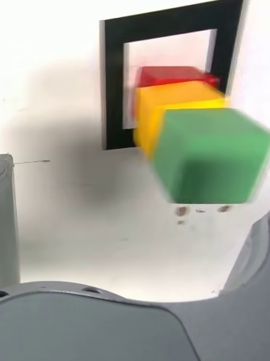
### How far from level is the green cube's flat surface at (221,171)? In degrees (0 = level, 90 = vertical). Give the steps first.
Normal (right, down, forward): (0.17, 0.47, -0.86)
Up: (0.23, 0.51, -0.83)
Result: 5 deg

